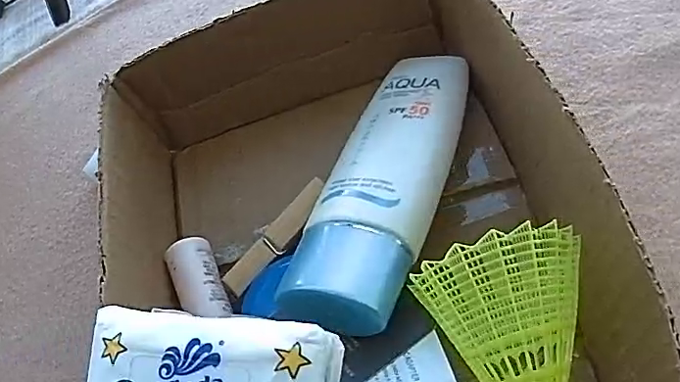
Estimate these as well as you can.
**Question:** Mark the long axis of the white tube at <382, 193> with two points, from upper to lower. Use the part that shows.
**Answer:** <434, 47> and <325, 338>

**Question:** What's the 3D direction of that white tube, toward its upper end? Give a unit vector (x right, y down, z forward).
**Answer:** (0.32, -0.74, 0.60)

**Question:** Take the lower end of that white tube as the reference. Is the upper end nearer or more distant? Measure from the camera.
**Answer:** More distant

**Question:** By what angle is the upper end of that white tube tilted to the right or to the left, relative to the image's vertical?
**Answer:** 21° right

